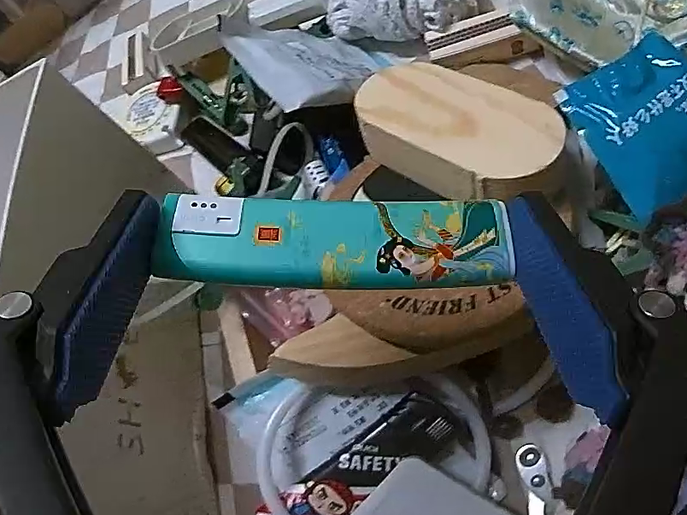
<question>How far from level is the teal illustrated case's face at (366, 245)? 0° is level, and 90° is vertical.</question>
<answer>23 degrees</answer>
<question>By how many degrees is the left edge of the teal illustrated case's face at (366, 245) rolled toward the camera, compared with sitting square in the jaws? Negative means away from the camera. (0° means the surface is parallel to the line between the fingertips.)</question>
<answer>0</answer>
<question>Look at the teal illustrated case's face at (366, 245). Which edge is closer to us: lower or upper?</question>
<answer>lower</answer>
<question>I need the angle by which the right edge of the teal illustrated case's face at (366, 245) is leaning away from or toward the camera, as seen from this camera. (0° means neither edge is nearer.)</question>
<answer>3 degrees away</answer>
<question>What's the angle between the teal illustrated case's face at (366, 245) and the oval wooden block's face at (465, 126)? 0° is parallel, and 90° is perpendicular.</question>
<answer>20 degrees</answer>
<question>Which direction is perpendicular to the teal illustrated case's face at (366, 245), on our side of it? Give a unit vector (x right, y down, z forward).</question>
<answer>[0.02, -0.34, -0.94]</answer>
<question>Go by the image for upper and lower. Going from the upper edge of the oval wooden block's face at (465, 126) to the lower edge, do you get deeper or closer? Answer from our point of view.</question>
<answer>closer</answer>
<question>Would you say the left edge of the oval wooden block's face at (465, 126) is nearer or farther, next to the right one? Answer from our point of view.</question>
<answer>farther</answer>
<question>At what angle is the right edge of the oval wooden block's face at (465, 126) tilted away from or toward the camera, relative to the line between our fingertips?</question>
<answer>15 degrees toward</answer>
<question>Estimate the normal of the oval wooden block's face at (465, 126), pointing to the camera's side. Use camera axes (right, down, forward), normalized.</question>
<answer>[-0.24, -0.54, -0.81]</answer>
